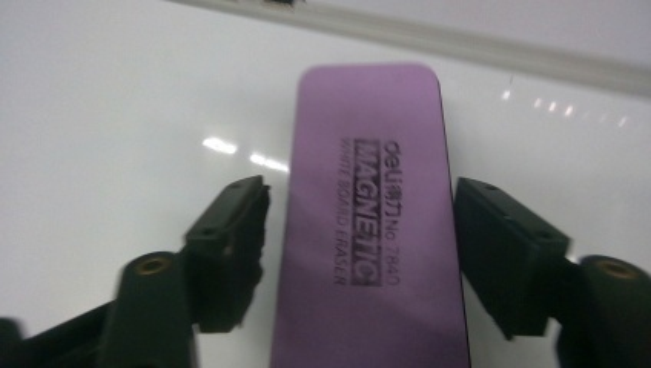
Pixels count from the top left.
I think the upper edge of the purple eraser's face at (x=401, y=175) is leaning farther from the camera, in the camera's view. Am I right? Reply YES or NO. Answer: YES
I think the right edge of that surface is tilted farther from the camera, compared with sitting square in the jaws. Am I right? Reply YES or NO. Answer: NO
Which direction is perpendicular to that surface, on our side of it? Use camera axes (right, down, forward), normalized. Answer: [-0.14, -0.37, -0.92]
